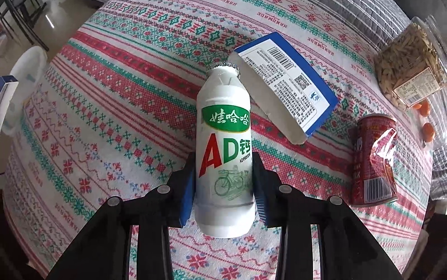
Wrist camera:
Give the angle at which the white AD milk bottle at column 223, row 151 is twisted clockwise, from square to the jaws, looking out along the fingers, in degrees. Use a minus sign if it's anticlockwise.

-2

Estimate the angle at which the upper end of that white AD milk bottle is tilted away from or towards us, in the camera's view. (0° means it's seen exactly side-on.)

8° away

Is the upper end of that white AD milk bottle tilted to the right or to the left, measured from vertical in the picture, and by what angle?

1° left

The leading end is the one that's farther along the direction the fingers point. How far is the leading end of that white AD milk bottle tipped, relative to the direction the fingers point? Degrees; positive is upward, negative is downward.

57

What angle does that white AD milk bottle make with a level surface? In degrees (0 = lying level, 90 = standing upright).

1°

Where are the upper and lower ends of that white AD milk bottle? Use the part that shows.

column 221, row 63 and column 226, row 238

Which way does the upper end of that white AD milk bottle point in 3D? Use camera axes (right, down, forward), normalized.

x=-0.02, y=-0.99, z=0.17

